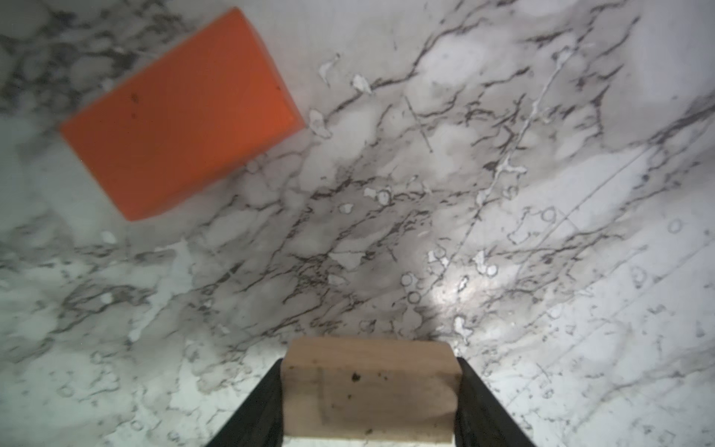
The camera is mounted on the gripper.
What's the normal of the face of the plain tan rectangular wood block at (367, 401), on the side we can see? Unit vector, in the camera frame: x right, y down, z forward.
[-0.02, 0.21, -0.98]
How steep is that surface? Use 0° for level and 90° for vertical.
2°
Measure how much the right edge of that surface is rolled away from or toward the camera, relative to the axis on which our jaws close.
0°
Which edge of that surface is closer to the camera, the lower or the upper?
upper
